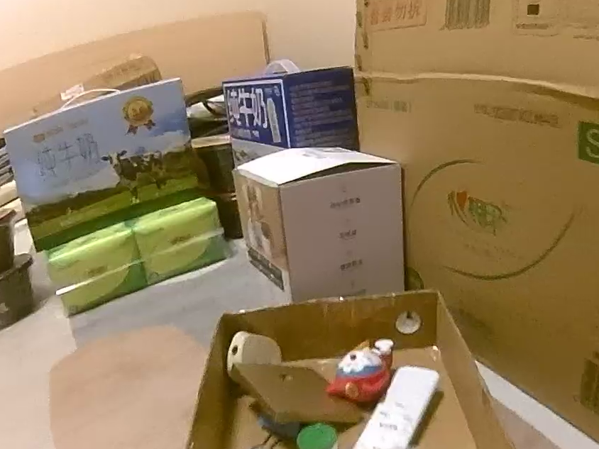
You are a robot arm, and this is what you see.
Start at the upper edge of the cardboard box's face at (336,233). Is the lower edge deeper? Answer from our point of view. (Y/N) Y
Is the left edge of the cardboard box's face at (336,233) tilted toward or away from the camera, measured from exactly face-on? toward
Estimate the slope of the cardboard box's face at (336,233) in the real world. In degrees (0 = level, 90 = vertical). 89°
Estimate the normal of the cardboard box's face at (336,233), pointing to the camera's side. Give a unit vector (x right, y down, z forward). (0.40, 0.22, -0.89)
